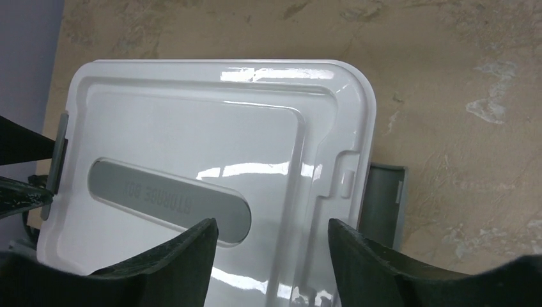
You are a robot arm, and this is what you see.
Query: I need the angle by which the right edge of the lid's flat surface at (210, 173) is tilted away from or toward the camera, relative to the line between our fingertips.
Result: toward by 25 deg
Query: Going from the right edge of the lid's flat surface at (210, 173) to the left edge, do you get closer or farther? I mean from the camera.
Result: farther
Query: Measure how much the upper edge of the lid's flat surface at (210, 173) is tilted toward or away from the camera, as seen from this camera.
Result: away by 4 deg
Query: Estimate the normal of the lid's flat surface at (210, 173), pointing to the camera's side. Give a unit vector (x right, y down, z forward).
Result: [-0.43, -0.12, -0.89]
